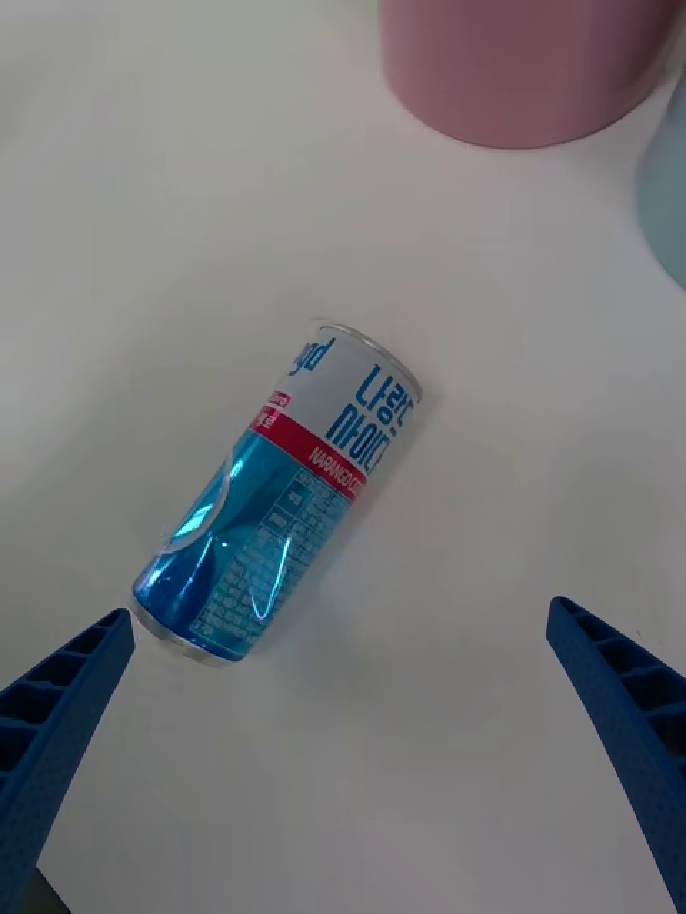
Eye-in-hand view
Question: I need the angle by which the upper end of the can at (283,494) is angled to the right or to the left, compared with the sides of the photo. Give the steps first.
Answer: Ends: upper (381,346); lower (179,650)
Result: right by 34°

